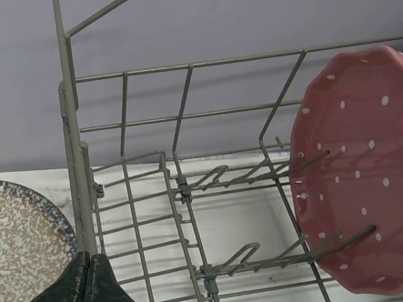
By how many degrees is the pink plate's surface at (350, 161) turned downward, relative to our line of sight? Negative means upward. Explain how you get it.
Normal (right, down, forward): (-0.92, 0.06, -0.39)
Result: 4
